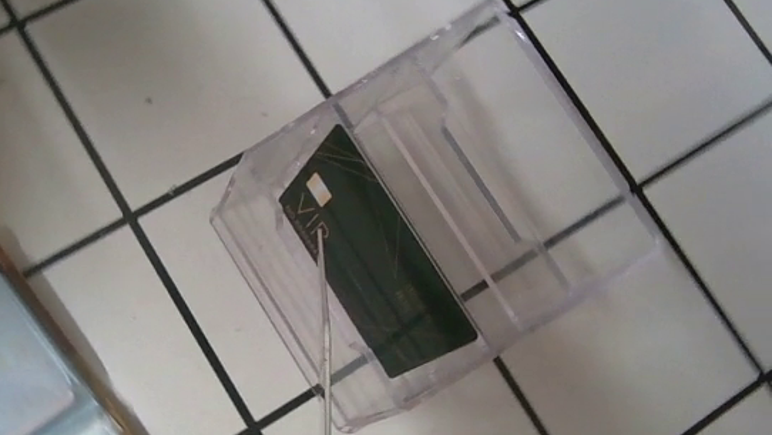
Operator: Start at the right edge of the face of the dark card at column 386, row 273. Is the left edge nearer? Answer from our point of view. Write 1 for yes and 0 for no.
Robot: 0
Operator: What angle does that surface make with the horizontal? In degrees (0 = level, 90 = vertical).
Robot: 44 degrees
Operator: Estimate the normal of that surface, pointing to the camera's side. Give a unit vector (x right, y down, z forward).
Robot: [-0.44, 0.08, -0.89]
